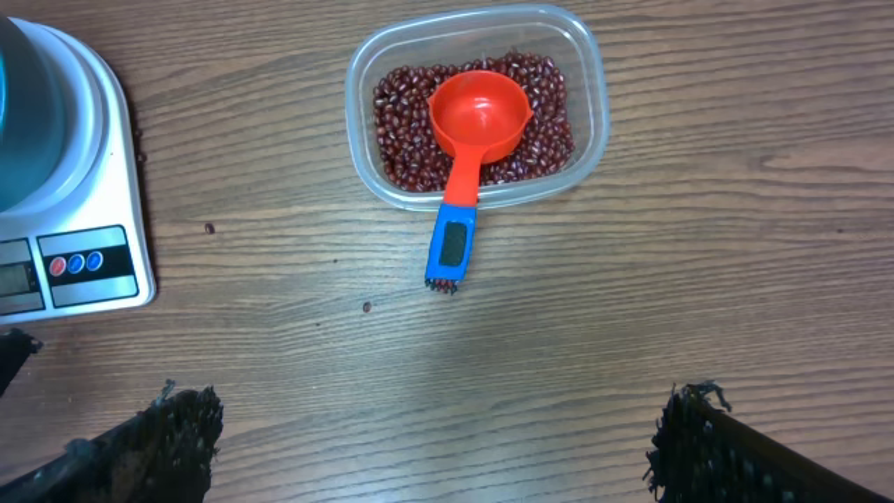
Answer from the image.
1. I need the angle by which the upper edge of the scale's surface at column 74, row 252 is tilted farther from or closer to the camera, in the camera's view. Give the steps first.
Normal (right, down, forward): x=0.01, y=0.10, z=-0.99
Result: 8° closer.
